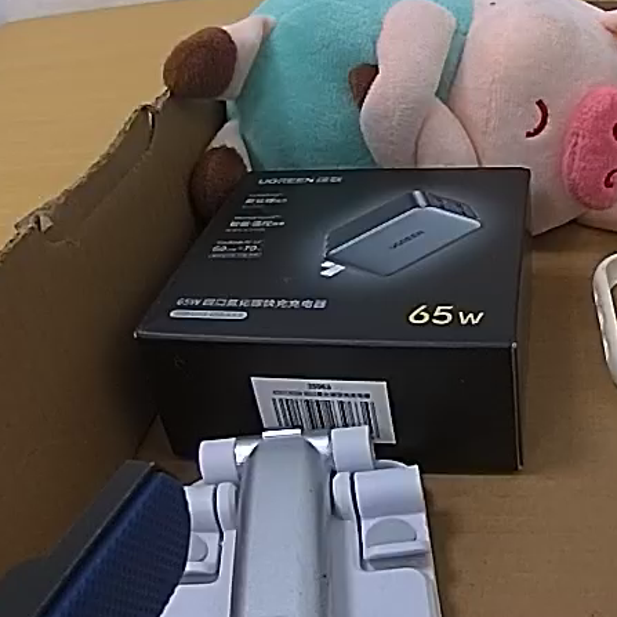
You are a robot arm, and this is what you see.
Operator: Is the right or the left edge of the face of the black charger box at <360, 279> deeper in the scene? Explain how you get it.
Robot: Normal (right, down, forward): [-0.17, -0.82, -0.55]
Result: left
